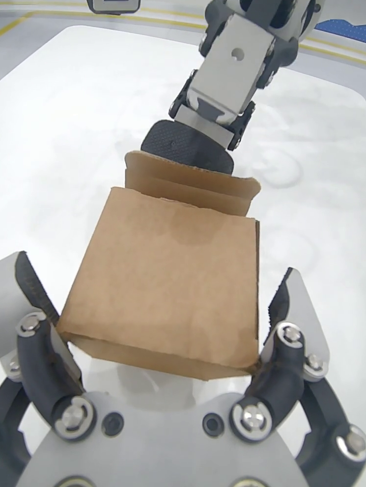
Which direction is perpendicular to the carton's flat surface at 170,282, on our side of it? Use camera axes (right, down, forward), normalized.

x=0.20, y=-0.58, z=-0.79

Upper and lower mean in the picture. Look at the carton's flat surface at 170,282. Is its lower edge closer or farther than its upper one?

closer

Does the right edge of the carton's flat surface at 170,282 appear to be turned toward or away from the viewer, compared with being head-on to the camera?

away from the viewer

